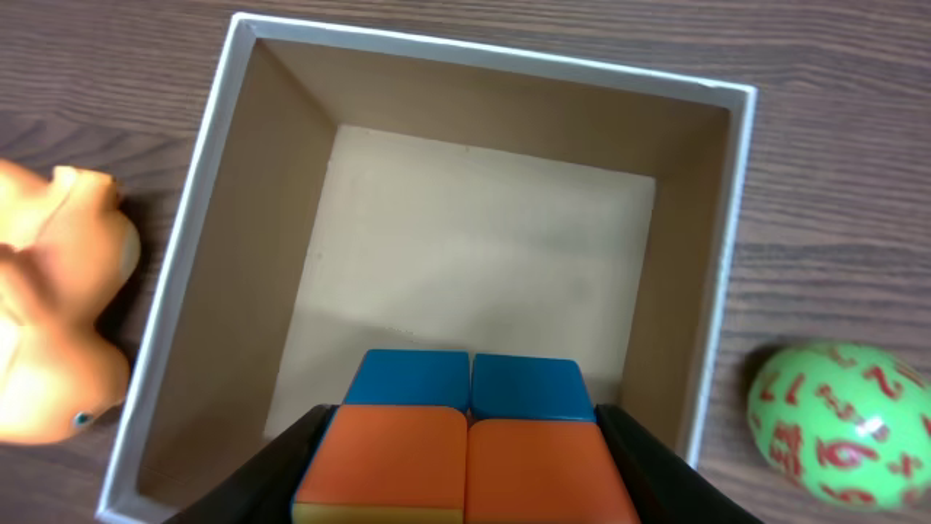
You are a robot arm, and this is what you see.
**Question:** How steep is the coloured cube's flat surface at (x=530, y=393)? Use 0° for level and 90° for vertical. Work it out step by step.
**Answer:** Normal (right, down, forward): x=0.02, y=-0.93, z=-0.37
Up: x=-0.11, y=-0.11, z=-0.99
Result: 62 degrees

